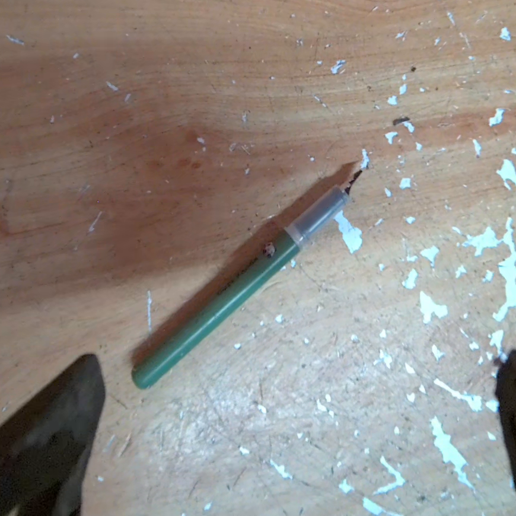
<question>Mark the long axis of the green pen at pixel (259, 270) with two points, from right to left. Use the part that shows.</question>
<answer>(362, 173) and (137, 386)</answer>
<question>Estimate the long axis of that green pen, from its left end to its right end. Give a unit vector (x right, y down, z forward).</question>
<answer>[0.76, -0.64, 0.03]</answer>
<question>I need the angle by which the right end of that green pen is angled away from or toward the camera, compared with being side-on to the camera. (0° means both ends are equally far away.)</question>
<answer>1 degree away from the camera.</answer>
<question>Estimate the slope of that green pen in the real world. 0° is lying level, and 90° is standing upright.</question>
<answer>0 degrees.</answer>
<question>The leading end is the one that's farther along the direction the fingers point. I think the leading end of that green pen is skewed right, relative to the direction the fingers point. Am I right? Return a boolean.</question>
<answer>True</answer>
